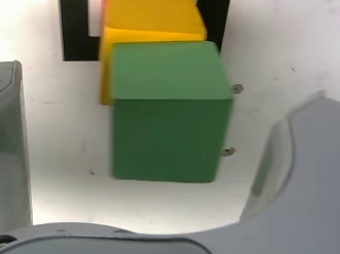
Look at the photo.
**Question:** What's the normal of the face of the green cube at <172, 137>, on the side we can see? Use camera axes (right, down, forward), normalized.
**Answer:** (0.12, 0.60, -0.79)

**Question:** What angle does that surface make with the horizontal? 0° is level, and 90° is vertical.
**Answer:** 3 deg

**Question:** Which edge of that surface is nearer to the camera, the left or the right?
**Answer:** left

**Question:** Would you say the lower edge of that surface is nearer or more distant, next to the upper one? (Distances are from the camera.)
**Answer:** more distant

